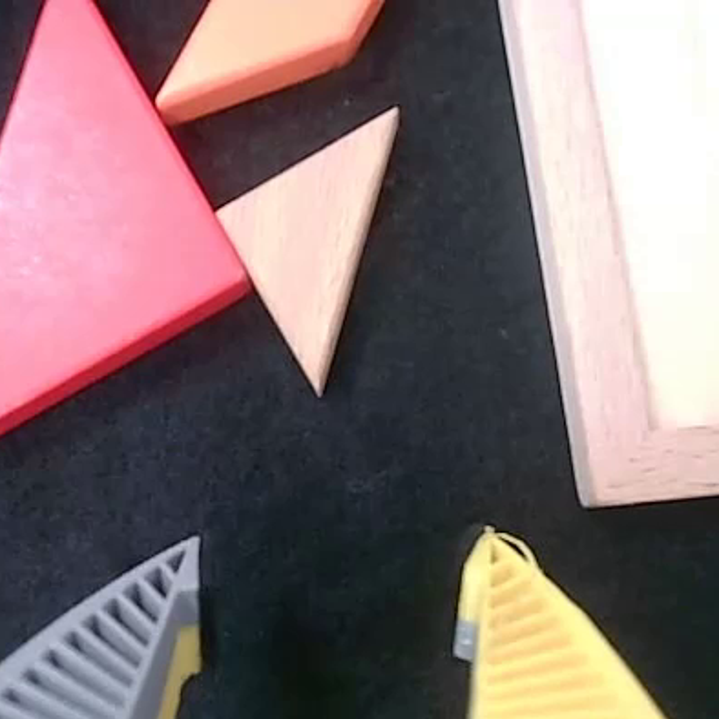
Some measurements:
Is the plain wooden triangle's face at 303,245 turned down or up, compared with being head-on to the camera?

Up.

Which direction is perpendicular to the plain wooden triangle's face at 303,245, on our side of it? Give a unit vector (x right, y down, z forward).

(0.00, -0.18, -0.98)

